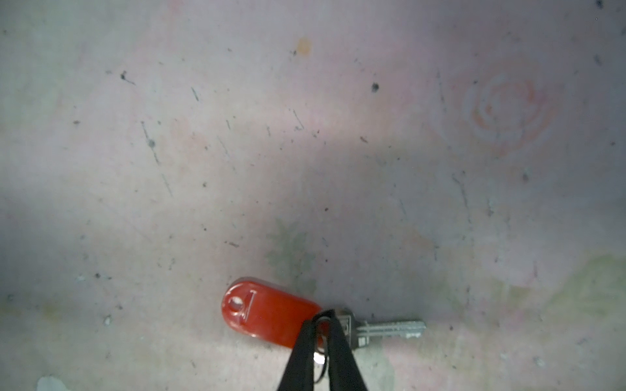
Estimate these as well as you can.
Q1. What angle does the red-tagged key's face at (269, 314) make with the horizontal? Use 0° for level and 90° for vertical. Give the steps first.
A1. Normal (right, down, forward): [-0.02, 0.02, -1.00]
Up: [-0.01, 0.09, -1.00]
Result: 4 degrees

